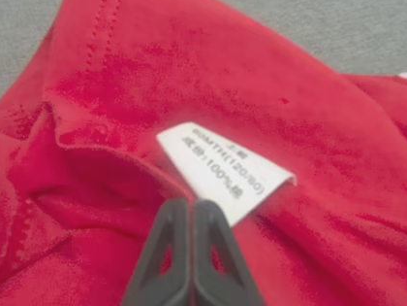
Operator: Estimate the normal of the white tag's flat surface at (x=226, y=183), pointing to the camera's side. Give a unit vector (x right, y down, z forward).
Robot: (0.09, -0.80, -0.59)
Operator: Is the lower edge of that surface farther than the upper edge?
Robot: no
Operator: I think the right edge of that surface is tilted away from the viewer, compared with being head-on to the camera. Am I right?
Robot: yes
